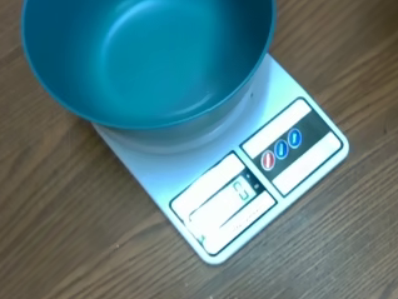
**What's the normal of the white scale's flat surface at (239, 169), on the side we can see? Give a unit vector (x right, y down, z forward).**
x=-0.07, y=-0.26, z=-0.96

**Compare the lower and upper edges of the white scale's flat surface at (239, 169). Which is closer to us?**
The lower edge.

